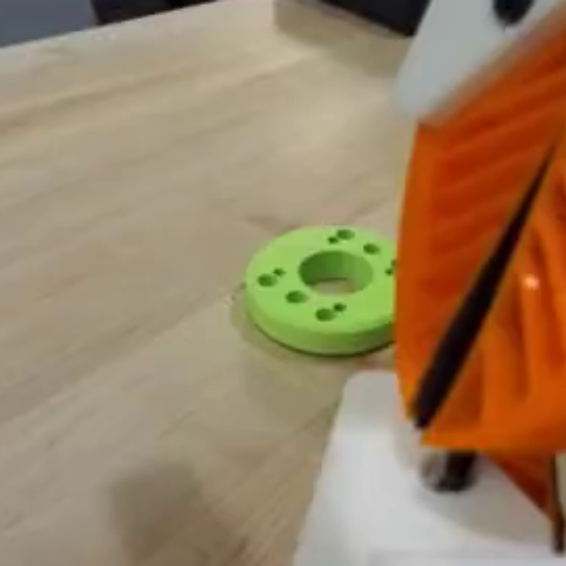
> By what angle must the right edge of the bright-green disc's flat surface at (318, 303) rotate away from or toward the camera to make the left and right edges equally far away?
0°.
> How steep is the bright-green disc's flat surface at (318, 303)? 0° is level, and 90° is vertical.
1°.
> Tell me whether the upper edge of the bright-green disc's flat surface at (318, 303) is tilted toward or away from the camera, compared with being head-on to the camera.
Away from the camera.
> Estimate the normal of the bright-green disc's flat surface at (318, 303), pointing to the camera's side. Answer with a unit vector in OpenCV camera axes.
(-0.02, -0.78, -0.63)
